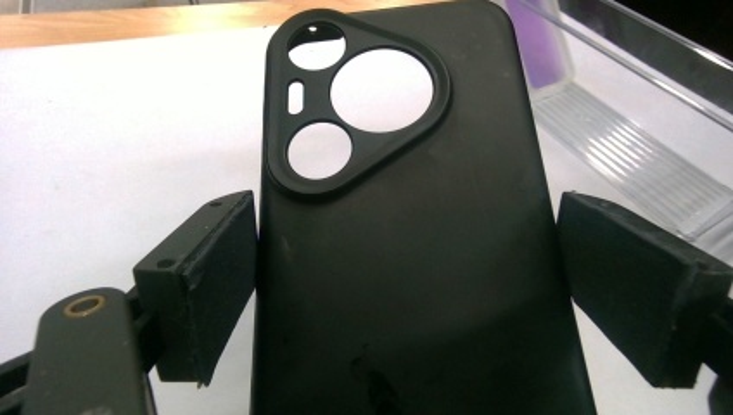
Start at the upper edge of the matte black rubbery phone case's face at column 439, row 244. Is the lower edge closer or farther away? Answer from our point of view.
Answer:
Closer.
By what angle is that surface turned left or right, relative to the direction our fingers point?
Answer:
2 degrees left.
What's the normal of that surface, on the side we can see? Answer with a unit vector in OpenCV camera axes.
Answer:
[-0.03, -0.35, -0.94]
